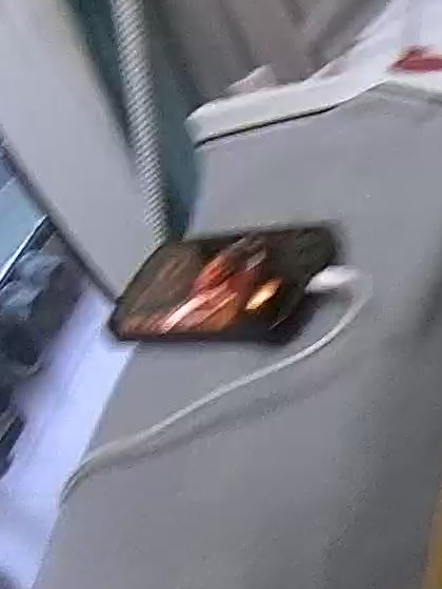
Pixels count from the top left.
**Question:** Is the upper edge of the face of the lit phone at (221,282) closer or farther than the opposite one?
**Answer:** Farther.

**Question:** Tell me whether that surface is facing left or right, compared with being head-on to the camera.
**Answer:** Left.

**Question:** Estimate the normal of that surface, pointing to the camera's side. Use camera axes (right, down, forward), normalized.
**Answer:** [-0.52, -0.70, -0.49]

